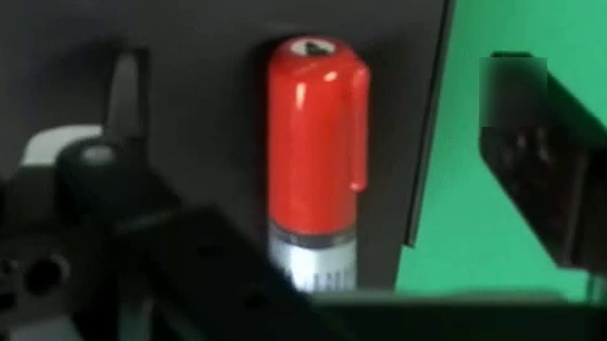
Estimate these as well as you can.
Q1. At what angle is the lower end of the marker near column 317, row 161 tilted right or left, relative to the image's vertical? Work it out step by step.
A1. Ends: lower column 308, row 291; upper column 326, row 37
Result: 4° left

